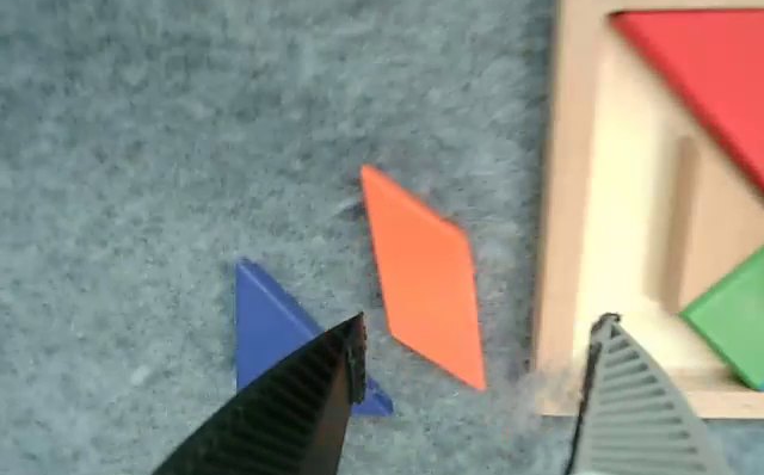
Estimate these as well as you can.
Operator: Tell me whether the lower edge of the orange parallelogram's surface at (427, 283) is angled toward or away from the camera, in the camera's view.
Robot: Away
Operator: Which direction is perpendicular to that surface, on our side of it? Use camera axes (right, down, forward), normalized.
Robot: (-0.04, 0.31, -0.95)
